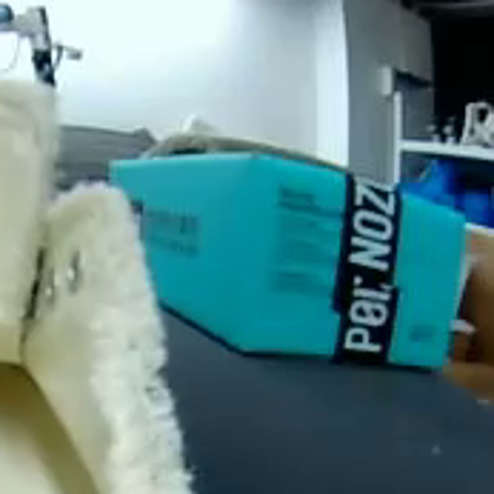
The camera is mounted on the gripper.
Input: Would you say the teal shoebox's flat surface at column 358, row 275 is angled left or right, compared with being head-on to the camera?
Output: right
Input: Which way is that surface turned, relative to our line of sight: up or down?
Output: down
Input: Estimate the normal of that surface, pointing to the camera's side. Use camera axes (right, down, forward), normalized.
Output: x=0.48, y=0.13, z=-0.87
